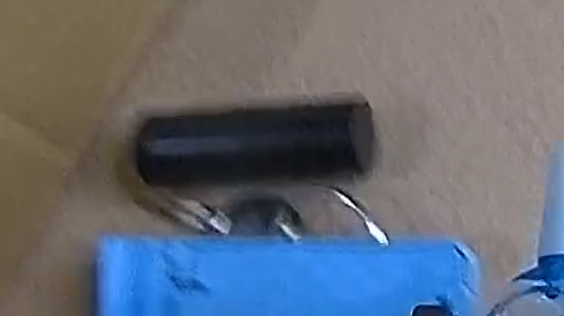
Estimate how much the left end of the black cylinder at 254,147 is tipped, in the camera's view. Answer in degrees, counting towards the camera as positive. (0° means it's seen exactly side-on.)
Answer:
-21
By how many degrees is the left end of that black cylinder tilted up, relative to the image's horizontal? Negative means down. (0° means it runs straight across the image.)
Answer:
-4
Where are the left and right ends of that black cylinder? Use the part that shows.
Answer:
133,157 and 376,138
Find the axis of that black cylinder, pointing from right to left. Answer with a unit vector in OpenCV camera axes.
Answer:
(-0.94, 0.07, 0.32)
